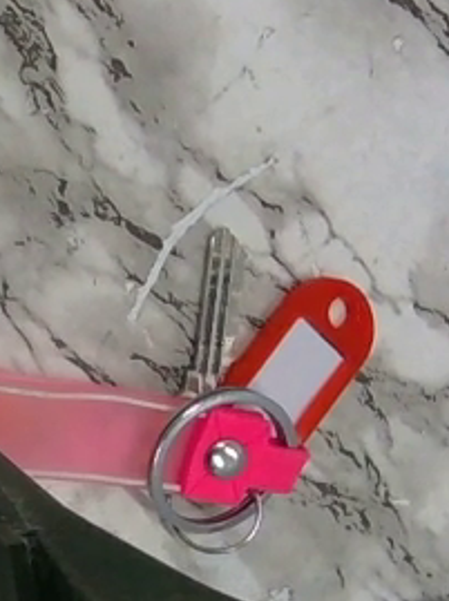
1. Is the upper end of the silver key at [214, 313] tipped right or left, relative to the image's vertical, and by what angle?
8° right
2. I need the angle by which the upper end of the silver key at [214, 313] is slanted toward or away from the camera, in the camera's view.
1° toward
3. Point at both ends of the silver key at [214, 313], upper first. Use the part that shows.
[226, 228] and [202, 396]
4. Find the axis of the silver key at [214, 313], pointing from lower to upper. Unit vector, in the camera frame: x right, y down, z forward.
[0.12, -0.99, 0.00]
